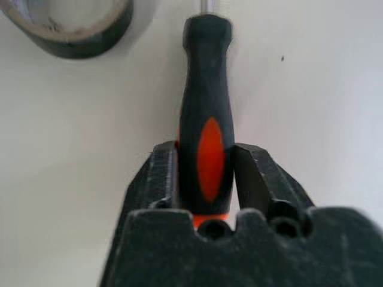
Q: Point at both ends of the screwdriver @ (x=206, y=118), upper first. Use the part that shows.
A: (x=207, y=0) and (x=205, y=227)
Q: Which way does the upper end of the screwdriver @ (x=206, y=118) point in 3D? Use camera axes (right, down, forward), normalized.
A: (0.02, -0.99, 0.14)
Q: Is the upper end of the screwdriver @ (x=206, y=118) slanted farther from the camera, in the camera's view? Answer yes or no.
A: Yes.
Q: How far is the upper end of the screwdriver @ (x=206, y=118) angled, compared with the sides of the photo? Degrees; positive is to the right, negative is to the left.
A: 0
